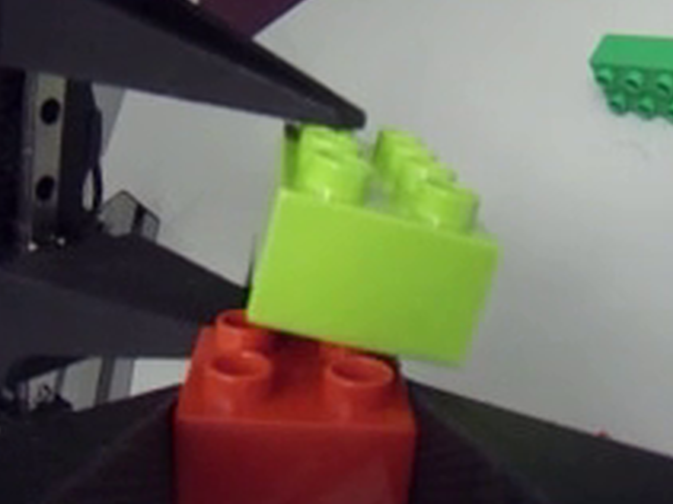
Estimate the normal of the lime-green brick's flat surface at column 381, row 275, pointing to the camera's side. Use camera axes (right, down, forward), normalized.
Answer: (0.03, 0.30, -0.95)
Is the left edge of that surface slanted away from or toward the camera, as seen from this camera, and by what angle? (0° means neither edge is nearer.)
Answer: 5° toward
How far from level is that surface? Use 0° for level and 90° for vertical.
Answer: 68°
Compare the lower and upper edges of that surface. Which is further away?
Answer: lower
